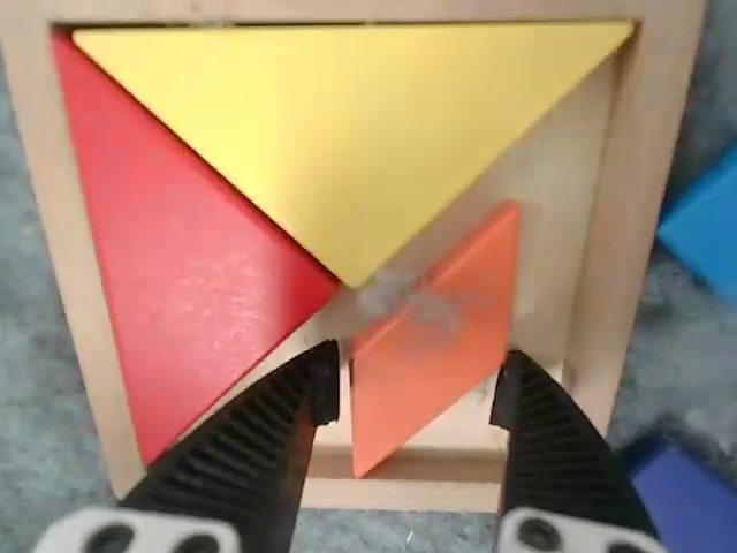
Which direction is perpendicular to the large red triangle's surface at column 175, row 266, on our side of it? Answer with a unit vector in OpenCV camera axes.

x=-0.08, y=0.40, z=-0.91

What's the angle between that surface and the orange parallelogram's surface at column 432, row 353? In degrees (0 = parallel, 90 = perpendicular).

2 degrees.

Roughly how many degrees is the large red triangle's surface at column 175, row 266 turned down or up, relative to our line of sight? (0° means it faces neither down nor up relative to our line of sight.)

24 degrees down.

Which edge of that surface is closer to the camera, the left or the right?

The right edge.

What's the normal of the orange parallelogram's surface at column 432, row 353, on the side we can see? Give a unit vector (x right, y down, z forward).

x=-0.05, y=0.41, z=-0.91

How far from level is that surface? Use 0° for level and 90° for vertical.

2 degrees.

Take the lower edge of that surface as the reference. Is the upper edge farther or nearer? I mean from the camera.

Nearer.

